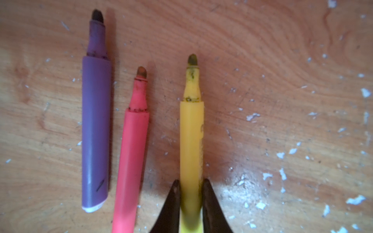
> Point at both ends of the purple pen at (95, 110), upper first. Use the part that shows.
(96, 9) and (93, 211)
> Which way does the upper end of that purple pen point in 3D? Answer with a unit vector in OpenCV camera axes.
[0.11, -0.98, -0.17]
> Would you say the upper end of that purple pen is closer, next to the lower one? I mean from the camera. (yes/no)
yes
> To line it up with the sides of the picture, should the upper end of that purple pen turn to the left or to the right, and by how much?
turn it 1° left
